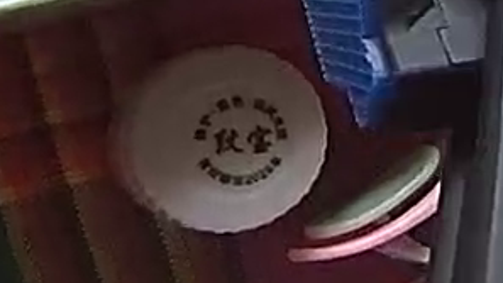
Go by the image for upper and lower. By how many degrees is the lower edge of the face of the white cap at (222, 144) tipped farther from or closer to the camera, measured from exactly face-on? Closer by 1 degree
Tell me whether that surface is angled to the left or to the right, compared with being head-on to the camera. Right
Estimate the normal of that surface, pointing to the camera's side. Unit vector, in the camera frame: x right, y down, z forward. (0.30, -0.02, -0.95)
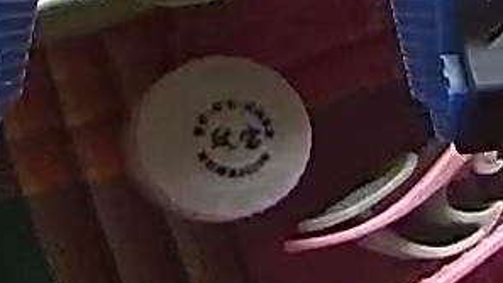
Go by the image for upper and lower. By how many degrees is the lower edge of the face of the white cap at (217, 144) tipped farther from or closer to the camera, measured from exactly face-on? Closer by 5 degrees
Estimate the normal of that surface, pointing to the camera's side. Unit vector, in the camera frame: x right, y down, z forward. (0.27, -0.09, -0.96)
